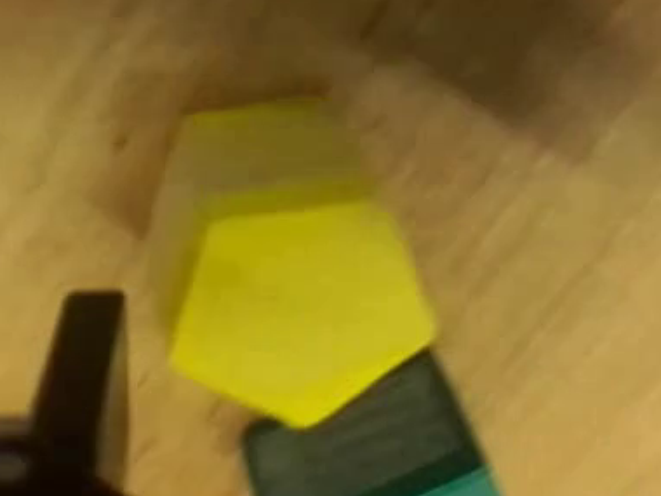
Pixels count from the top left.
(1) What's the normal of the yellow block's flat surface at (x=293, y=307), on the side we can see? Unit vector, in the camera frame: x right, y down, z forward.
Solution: (0.21, 0.49, -0.85)
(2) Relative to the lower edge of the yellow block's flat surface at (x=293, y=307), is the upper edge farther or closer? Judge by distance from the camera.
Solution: Closer
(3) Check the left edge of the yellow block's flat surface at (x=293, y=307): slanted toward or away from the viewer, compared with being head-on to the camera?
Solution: Toward the viewer
